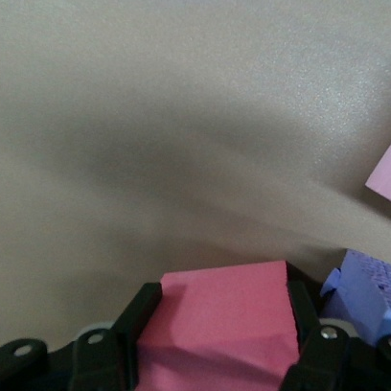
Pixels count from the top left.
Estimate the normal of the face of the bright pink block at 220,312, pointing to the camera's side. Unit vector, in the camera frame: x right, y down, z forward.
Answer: (-0.13, -0.96, -0.26)
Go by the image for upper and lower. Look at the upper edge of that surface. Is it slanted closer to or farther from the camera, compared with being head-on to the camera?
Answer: Farther.
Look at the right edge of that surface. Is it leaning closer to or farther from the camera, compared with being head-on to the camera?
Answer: Closer.
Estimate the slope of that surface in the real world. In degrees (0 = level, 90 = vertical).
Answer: 85°.
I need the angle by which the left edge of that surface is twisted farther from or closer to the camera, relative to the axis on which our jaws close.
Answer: Farther by 5°.
